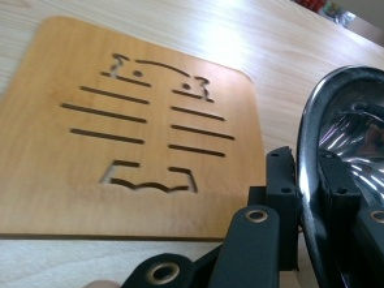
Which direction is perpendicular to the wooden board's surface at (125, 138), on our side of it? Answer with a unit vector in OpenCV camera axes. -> [0.25, -0.57, -0.78]
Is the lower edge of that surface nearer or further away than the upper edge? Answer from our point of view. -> Nearer
